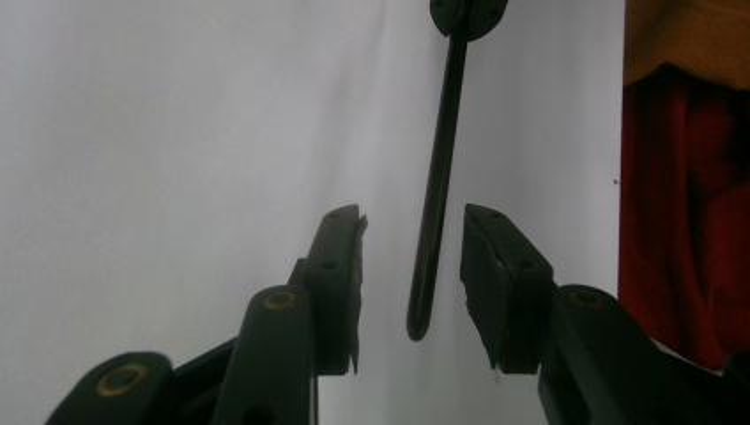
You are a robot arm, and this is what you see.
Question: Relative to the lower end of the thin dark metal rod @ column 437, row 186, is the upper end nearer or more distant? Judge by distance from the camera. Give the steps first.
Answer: Ends: upper column 462, row 23; lower column 414, row 339
Axis, lower to upper (right, down, forward): [0.19, -0.91, 0.36]
Result: More distant

